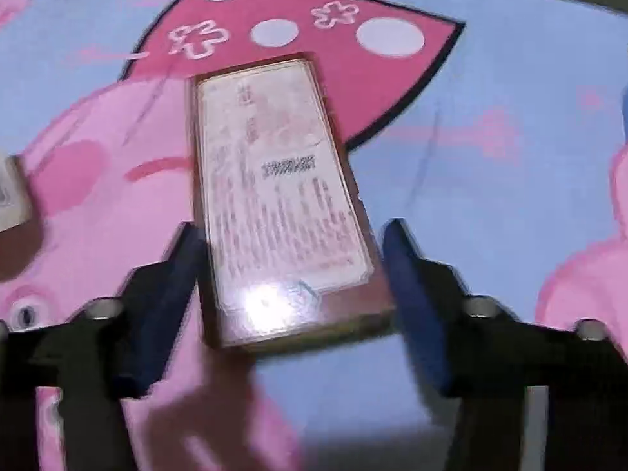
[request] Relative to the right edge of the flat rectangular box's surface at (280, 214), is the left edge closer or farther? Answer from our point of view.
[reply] Farther
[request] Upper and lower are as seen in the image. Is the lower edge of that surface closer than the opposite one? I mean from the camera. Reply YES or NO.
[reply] YES
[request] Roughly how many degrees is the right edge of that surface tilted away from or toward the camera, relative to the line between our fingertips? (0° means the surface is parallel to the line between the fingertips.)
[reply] Toward by 9°
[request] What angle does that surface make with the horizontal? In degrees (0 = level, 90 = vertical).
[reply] 3°
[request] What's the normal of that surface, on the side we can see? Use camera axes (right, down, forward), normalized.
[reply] [-0.10, -0.44, -0.89]
